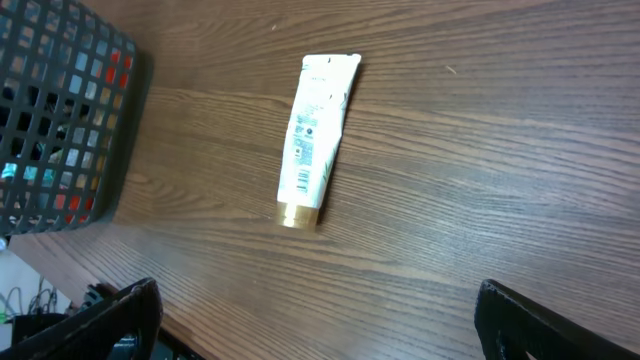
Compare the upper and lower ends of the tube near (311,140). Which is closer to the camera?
the lower end
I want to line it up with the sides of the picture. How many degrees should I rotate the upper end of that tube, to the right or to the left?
turn it to the left by 12°
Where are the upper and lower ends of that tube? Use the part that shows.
(330,47) and (293,227)
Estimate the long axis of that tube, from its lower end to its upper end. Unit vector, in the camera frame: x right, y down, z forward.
(0.20, -0.97, 0.15)
